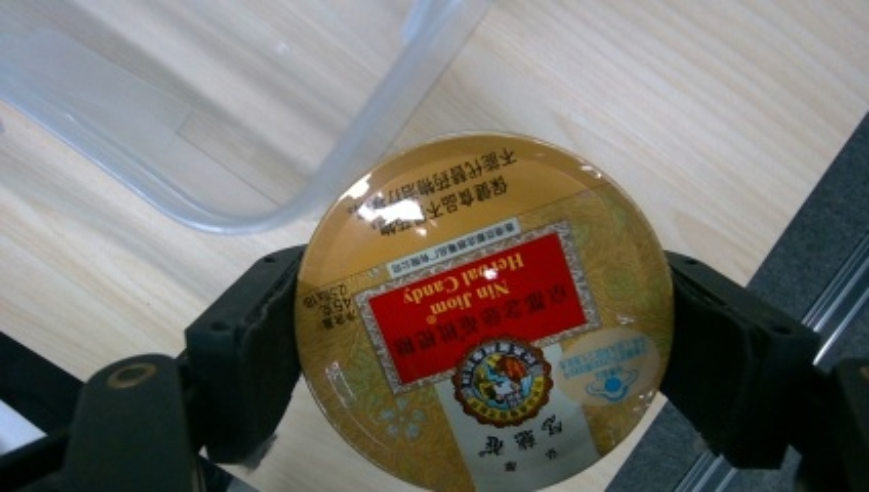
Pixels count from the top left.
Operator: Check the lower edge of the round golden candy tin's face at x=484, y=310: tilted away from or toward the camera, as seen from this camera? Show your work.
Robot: Normal (right, down, forward): (-0.01, 0.16, -0.99)
Result: away from the camera
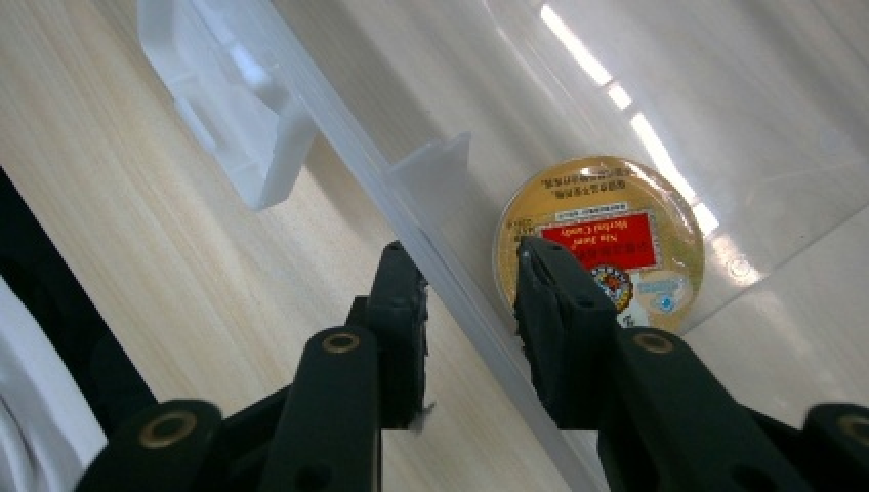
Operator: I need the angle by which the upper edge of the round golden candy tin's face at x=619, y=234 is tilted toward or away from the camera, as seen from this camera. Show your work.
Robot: Normal (right, down, forward): (-0.06, -0.07, -1.00)
Result: away from the camera by 5°
